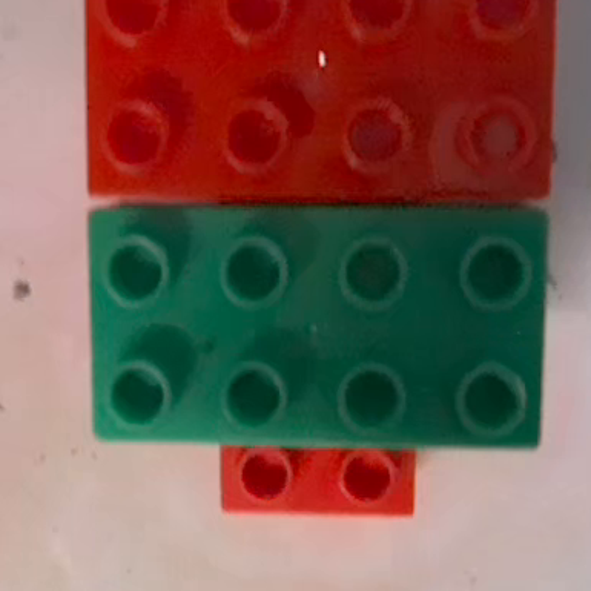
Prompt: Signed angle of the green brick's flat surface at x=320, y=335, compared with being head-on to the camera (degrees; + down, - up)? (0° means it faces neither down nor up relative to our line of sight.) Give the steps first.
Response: Normal (right, down, forward): (-0.02, 0.12, -0.99)
Result: 9

